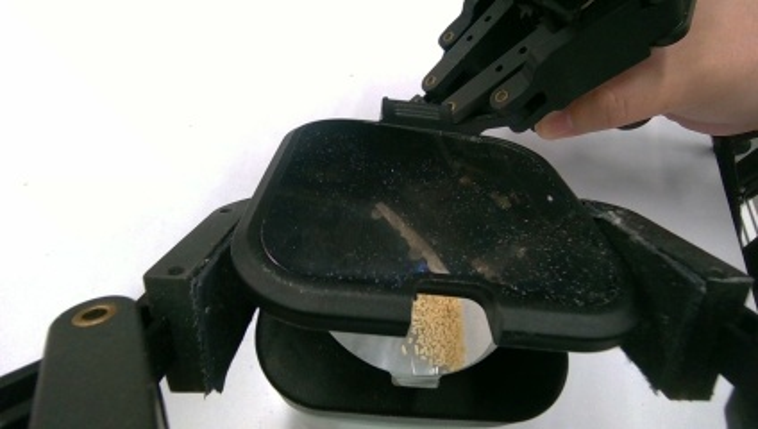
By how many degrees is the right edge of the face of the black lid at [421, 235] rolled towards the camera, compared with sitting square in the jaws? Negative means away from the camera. -6
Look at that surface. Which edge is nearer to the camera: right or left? left
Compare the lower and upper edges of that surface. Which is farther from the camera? upper
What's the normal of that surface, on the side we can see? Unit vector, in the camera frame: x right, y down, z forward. (0.10, -0.71, -0.70)
